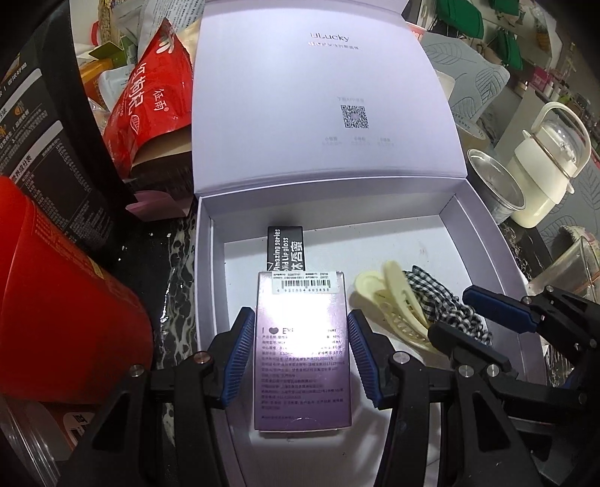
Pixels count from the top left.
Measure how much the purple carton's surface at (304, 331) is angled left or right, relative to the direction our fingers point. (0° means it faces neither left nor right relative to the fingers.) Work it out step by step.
Normal (right, down, forward): [0.10, -0.44, -0.89]
Fingers: [-0.02, -0.22, 0.97]
Result: right by 6 degrees
